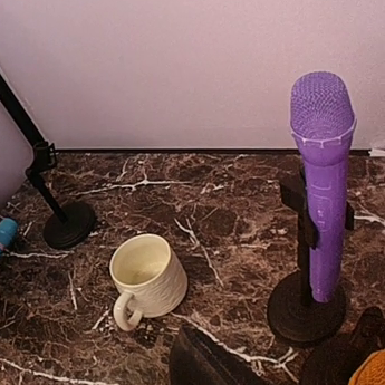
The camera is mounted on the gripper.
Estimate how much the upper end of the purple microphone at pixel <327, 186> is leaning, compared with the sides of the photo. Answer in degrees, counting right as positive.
-1
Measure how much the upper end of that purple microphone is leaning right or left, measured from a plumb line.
0 degrees.
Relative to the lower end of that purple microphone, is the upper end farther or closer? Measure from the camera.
Closer.
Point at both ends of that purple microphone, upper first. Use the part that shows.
<316, 72> and <322, 301>
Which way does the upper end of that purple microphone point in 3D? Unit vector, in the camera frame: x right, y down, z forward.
[-0.26, -0.71, -0.66]
